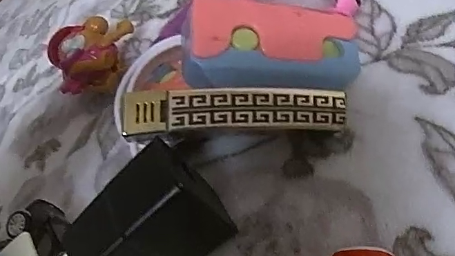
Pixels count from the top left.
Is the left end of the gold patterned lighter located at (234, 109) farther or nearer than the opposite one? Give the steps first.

Ends: left (121, 116); right (347, 113)
Axis, right to left (right, down, forward): x=-0.99, y=0.00, z=-0.13
Result: nearer

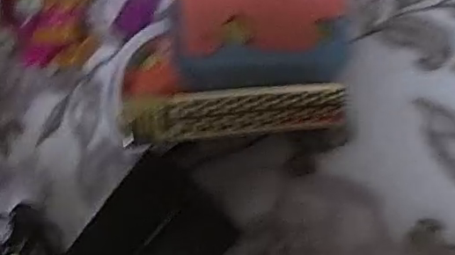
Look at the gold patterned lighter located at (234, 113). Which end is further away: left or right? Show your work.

Ends: right (347, 106); left (122, 123)
Axis, left to right (right, down, forward): x=0.97, y=-0.08, z=0.22
Result: right

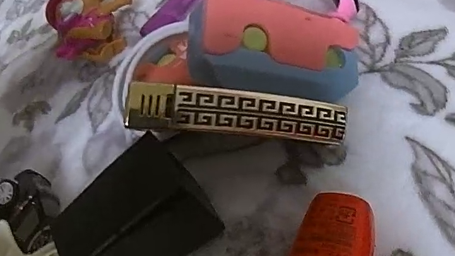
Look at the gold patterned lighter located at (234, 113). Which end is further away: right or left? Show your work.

Ends: right (346, 129); left (121, 105)
Axis, left to right (right, down, forward): x=0.97, y=0.10, z=0.22
Result: right

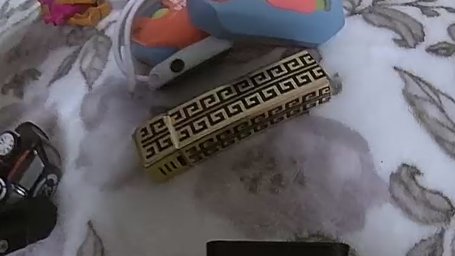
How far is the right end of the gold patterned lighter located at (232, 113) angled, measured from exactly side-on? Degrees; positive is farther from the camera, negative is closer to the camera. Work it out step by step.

Ends: right (326, 69); left (141, 163)
Axis, left to right (right, down, forward): x=0.89, y=-0.46, z=0.04
Result: 4

